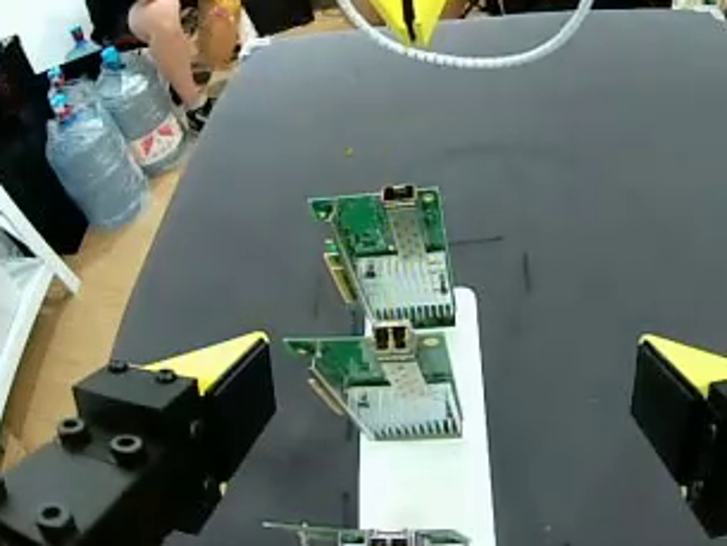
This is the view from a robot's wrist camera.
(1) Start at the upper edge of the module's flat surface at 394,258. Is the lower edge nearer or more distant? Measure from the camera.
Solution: More distant.
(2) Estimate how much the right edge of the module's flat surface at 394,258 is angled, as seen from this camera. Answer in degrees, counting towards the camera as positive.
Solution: 5
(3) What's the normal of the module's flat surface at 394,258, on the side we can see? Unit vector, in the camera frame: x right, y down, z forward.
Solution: x=-0.09, y=0.80, z=-0.59
